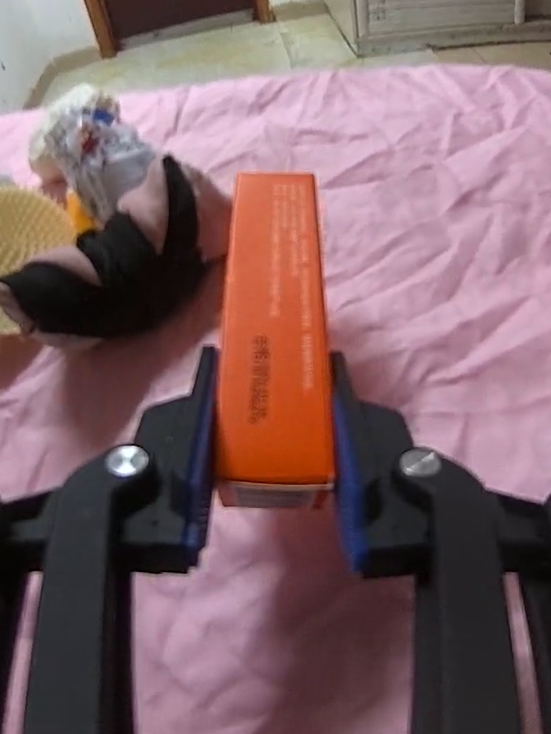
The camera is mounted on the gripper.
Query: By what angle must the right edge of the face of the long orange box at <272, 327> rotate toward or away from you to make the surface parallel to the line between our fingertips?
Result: 0 degrees
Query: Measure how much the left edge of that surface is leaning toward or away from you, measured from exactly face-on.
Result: 0 degrees
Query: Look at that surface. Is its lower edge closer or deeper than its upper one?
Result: closer
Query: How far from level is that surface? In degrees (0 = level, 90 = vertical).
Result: 10 degrees
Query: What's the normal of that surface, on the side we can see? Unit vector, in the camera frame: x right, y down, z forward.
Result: x=0.01, y=-0.47, z=-0.88
